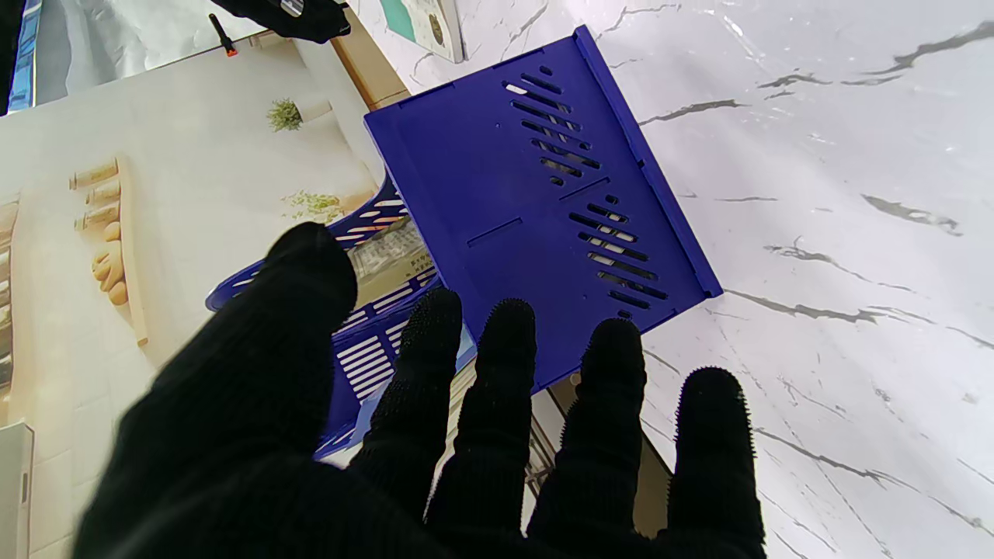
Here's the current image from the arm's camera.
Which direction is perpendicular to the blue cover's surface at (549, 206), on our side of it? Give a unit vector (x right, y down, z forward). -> x=0.16, y=-0.15, z=-0.98
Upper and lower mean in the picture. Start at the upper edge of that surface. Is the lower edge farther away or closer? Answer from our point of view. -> Closer
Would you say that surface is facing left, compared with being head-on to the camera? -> Nope
